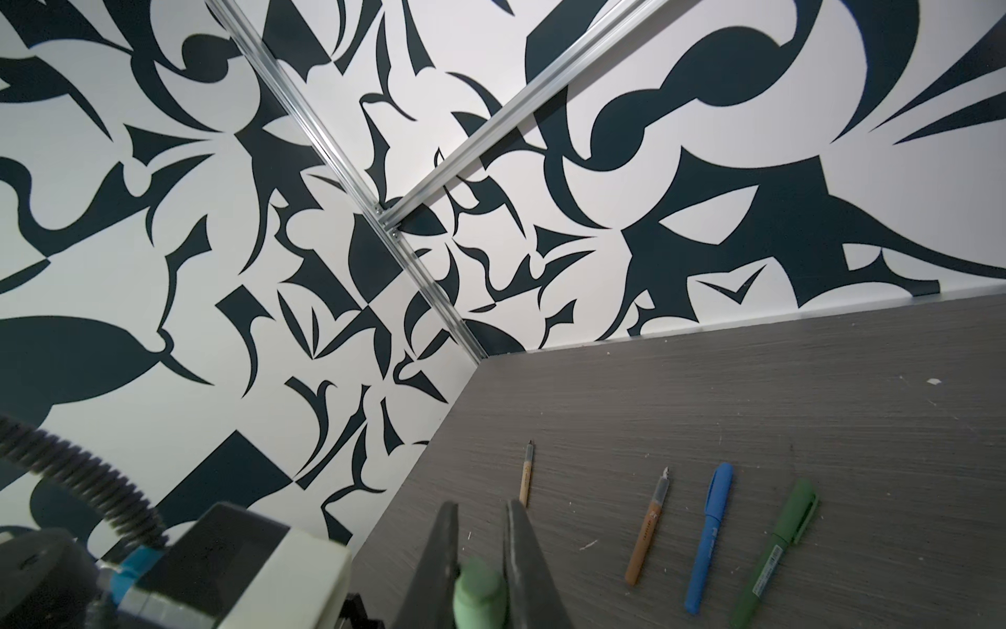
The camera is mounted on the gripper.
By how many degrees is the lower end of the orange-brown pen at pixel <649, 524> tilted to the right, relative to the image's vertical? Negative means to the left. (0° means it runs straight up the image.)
-19

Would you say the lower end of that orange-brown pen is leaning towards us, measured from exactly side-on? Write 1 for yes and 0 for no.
1

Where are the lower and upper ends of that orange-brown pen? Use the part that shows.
<629, 583> and <668, 468>

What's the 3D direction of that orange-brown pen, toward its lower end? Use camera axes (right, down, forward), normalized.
[-0.54, 0.65, -0.53]

